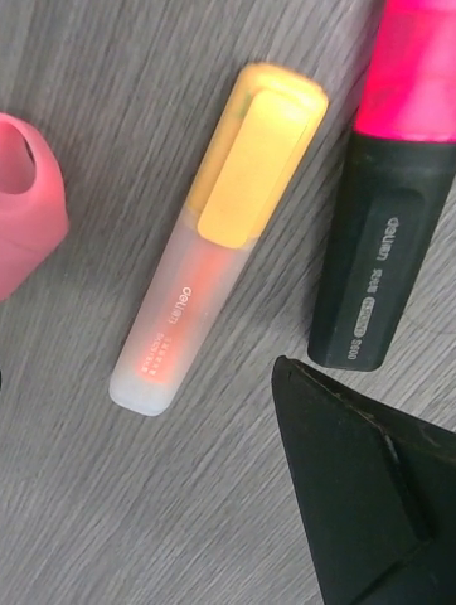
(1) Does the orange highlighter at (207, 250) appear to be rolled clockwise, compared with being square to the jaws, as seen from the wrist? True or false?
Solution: True
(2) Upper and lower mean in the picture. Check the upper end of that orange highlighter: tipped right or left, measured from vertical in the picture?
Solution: Right
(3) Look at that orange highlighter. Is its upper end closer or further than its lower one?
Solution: Closer
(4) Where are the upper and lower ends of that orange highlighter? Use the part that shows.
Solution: (290, 70) and (132, 412)
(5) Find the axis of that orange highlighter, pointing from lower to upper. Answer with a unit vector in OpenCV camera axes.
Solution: [0.40, -0.77, -0.49]
